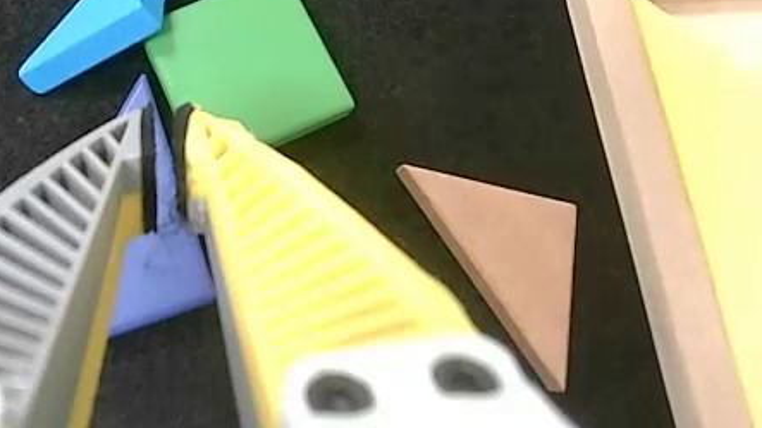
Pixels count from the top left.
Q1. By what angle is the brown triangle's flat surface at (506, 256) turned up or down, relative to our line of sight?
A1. 5 degrees up

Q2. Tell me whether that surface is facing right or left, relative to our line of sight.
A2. right

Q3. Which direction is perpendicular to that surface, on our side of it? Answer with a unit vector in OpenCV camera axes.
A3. [0.18, -0.12, -0.98]

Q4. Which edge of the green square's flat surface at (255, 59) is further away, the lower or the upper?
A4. the upper edge

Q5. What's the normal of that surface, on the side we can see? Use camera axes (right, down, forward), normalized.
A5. [0.22, -0.14, -0.97]

